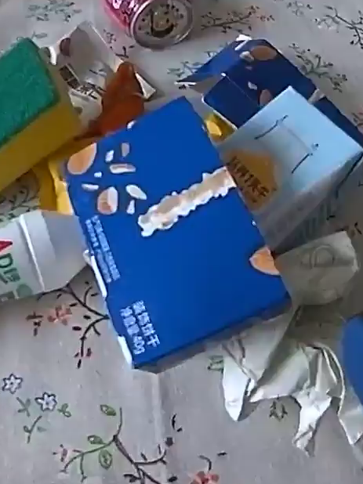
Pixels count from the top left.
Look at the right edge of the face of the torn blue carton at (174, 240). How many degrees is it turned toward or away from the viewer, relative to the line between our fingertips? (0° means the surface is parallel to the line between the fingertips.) toward by 22 deg
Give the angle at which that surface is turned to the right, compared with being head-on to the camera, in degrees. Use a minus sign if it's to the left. -18
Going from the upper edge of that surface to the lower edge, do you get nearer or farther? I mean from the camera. nearer
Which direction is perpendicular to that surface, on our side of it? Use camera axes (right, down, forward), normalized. x=-0.28, y=-0.31, z=-0.91
